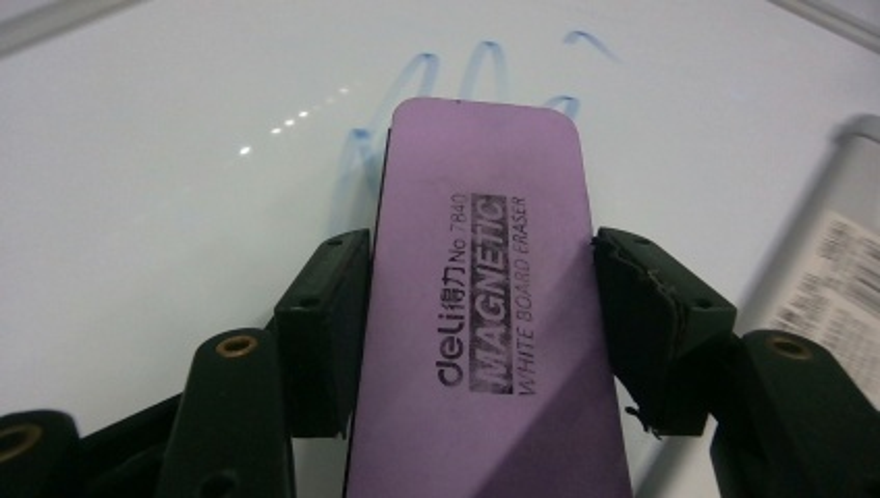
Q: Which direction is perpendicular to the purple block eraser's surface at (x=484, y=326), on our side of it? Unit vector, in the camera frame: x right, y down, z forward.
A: (0.07, -0.47, -0.88)
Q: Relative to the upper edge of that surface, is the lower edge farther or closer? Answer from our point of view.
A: Closer.
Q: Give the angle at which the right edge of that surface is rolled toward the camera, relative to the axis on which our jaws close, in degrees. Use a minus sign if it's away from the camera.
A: -4
